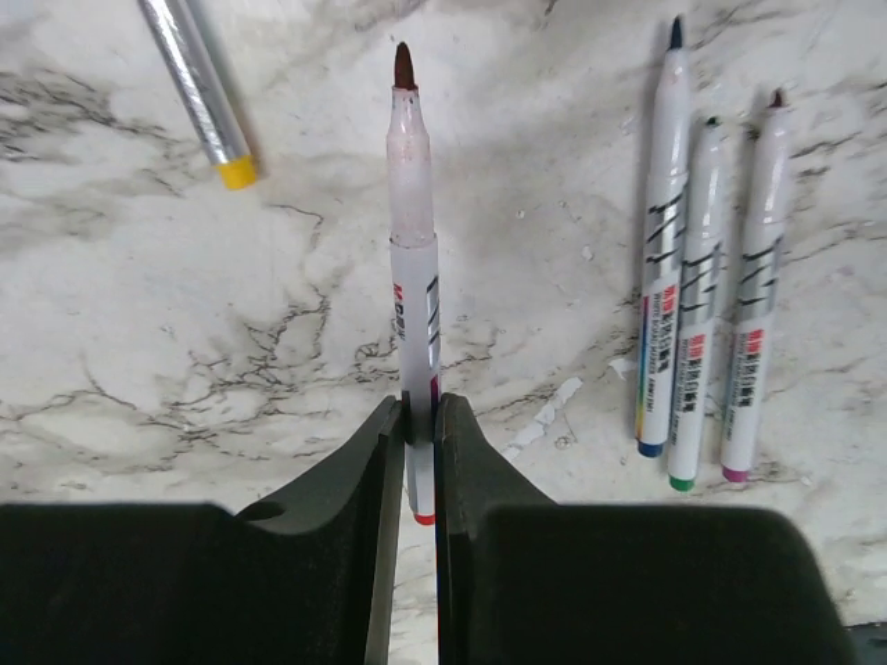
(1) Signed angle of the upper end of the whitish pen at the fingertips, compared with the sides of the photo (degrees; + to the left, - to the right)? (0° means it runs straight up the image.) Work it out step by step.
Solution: Ends: upper <406, 42>; lower <423, 530>
Result: 2
